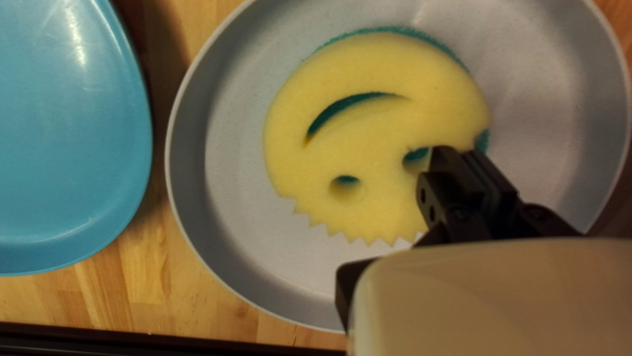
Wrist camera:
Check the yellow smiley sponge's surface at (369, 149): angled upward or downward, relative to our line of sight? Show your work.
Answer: Normal (right, down, forward): x=-0.07, y=0.49, z=-0.87
Result: down
